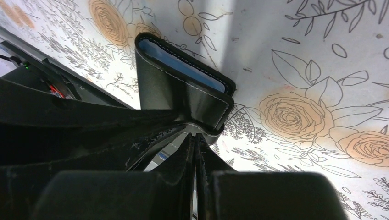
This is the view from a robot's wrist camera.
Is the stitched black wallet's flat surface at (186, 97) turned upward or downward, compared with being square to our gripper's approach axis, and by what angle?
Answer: Up by 3°
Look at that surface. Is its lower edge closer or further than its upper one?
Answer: Further
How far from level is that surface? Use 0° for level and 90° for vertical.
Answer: 8°
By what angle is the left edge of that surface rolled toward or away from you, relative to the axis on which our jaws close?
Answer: Away by 26°
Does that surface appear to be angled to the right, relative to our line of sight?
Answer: No
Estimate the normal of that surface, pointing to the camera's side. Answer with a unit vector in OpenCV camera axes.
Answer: x=-0.45, y=0.65, z=-0.61
